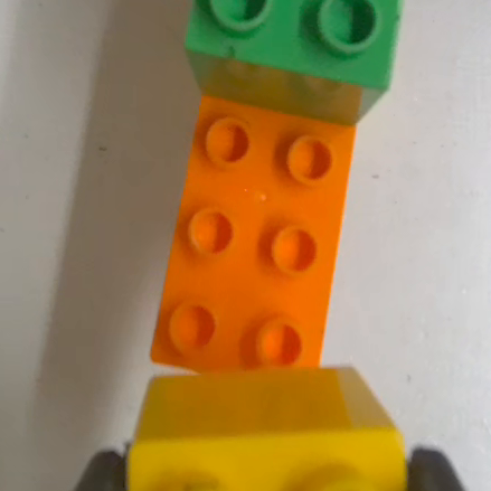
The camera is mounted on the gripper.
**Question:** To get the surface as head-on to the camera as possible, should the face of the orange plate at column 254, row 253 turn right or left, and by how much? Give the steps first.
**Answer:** Normal (right, down, forward): [-0.09, 0.14, -0.99]
Result: turn it right by 5°

